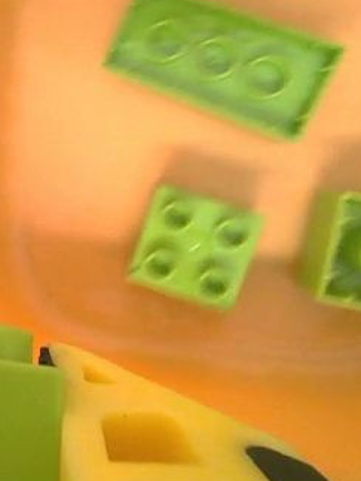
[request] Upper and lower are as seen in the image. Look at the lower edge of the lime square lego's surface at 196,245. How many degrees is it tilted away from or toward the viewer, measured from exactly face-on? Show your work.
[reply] Normal (right, down, forward): [0.04, 0.11, -0.99]
Result: 7 degrees away from the viewer
